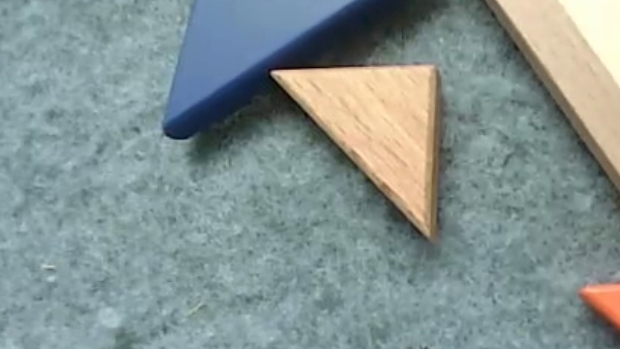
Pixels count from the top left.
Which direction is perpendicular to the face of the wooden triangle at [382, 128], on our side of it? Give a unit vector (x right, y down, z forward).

(-0.33, -0.24, -0.91)

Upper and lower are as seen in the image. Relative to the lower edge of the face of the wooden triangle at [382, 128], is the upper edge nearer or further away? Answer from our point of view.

Further away.

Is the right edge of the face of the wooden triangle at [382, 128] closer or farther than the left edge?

Closer.

